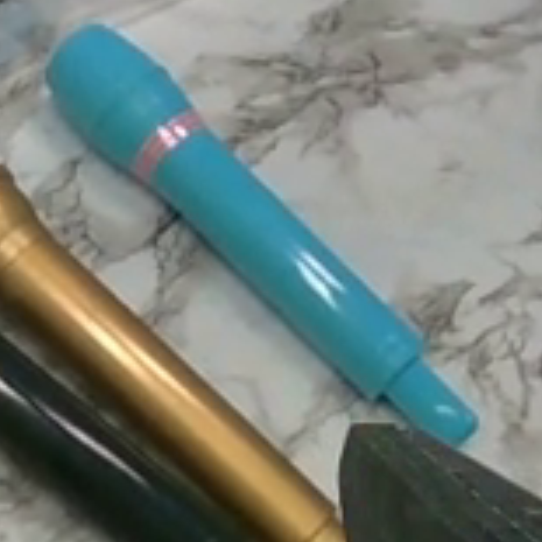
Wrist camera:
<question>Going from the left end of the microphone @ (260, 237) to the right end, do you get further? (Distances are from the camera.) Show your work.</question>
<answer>Ends: right (467, 438); left (60, 44)
Axis, left to right (right, down, forward): [0.70, 0.69, -0.16]
Result: no</answer>
